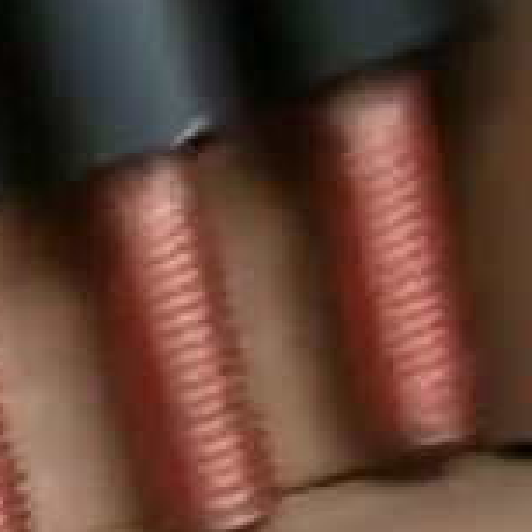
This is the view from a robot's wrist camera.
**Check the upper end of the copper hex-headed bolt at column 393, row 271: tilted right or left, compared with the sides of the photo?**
Left.

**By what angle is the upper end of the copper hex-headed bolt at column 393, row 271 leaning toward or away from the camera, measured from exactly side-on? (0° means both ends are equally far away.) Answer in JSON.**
{"direction": "toward", "degrees": 2}

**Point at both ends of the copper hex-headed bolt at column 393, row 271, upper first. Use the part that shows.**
column 358, row 77 and column 427, row 461

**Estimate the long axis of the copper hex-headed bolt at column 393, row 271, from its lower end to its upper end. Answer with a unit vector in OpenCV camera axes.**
[-0.21, -0.98, -0.02]

